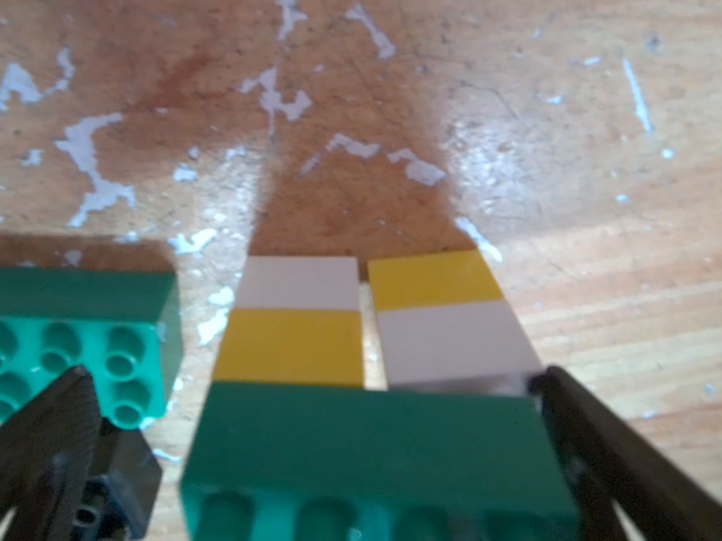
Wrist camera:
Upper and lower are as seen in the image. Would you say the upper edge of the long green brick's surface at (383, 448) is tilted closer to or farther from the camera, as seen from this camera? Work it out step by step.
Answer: Normal (right, down, forward): x=0.03, y=-0.79, z=-0.62
Result: farther from the camera
